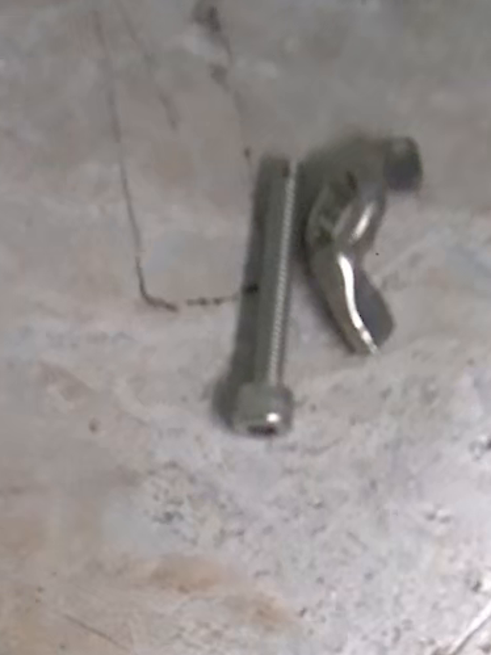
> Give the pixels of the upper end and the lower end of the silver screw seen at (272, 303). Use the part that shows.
(284, 157) and (261, 435)
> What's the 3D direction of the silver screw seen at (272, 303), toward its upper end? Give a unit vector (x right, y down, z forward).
x=0.07, y=-0.92, z=0.37
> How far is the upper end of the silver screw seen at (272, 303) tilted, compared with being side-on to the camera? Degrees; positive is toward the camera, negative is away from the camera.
-24
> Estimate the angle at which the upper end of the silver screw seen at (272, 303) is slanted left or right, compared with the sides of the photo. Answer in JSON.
{"direction": "right", "degrees": 5}
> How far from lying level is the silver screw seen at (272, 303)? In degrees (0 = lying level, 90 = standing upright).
5 degrees
